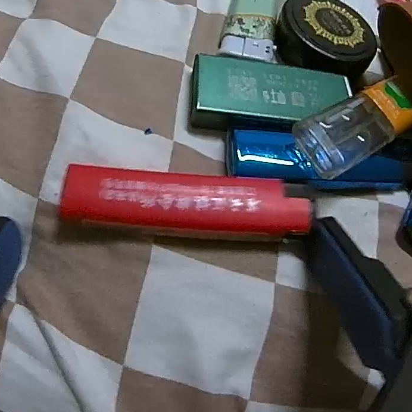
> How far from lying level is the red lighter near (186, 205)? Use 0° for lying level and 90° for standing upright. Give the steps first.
Ends: right (311, 217); left (62, 187)
Axis, left to right (right, down, forward): (0.98, 0.12, 0.13)
Up: (0.15, -0.35, -0.93)
Result: 1°
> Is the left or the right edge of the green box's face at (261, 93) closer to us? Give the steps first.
Normal (right, down, forward): (0.15, -0.33, -0.93)
Result: the left edge
